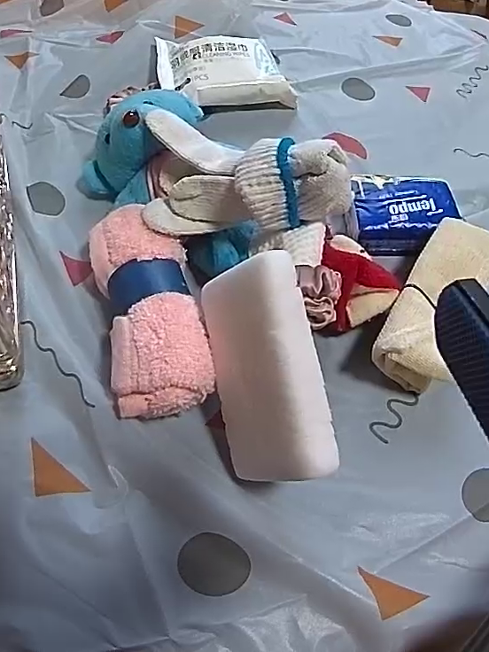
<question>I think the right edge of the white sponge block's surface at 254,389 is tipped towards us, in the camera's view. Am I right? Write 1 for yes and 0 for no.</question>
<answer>1</answer>
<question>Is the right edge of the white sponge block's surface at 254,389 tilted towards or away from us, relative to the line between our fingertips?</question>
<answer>Towards</answer>
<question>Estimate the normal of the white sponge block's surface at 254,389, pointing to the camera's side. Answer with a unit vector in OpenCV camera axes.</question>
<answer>x=-0.80, y=0.08, z=-0.59</answer>
